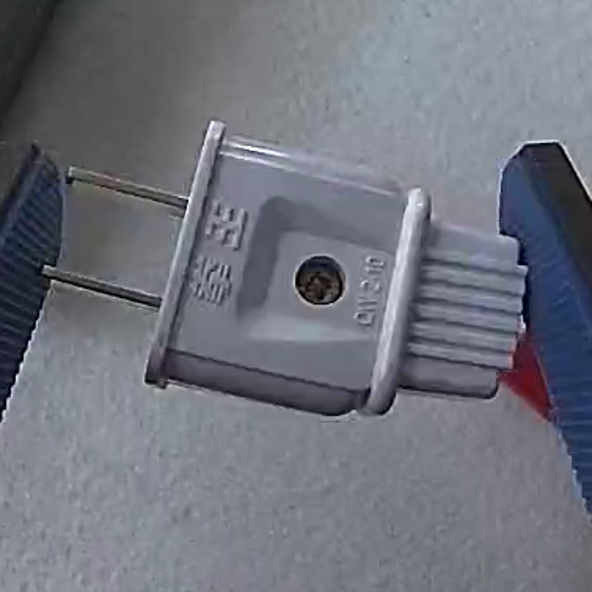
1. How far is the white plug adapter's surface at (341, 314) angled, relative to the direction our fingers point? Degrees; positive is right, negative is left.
3
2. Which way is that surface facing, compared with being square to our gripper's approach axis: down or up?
Up
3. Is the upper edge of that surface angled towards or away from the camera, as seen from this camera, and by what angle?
6 degrees away
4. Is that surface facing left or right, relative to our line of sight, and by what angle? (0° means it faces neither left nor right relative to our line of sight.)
6 degrees right
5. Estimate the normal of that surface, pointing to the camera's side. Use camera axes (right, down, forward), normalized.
[0.05, -0.12, -0.99]
